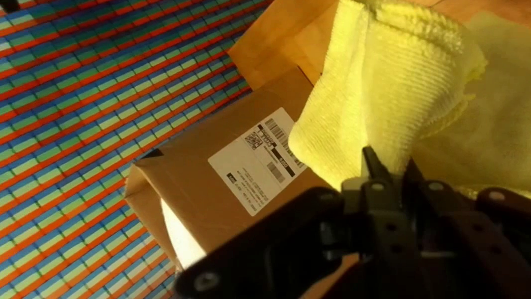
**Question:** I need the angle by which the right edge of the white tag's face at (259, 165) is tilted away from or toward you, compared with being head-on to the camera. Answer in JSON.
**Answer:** {"direction": "away", "degrees": 23}

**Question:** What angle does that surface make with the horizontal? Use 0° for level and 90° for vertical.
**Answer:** 89 deg

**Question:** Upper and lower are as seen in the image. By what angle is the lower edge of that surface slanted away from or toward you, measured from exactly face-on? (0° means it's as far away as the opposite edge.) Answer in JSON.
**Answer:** {"direction": "toward", "degrees": 14}

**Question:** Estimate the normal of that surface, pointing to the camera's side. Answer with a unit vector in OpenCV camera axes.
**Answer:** x=0.39, y=-0.26, z=-0.88

